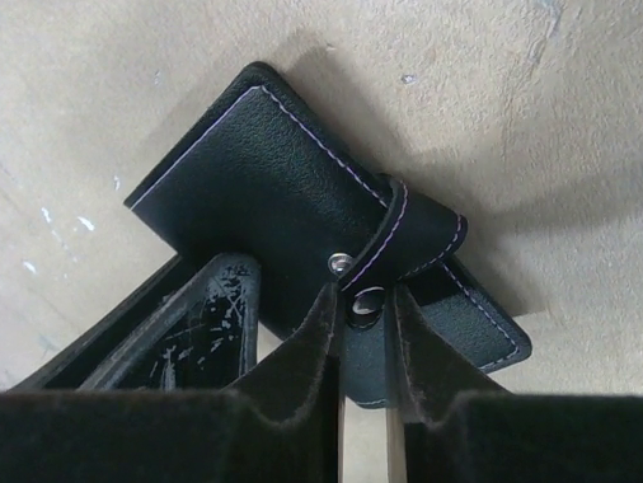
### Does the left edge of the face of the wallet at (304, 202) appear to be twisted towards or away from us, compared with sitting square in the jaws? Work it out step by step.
Normal (right, down, forward): (-0.33, 0.58, -0.74)
Line between the fingertips: (1.00, 0.00, -0.09)
Result: Away.

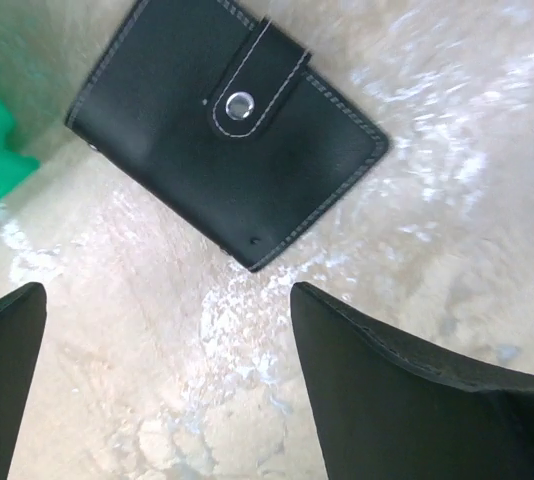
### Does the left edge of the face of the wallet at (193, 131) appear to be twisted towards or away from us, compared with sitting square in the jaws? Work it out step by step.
Normal (right, down, forward): (-0.01, 0.44, -0.90)
Line between the fingertips: (0.98, 0.00, 0.21)
Result: Away.

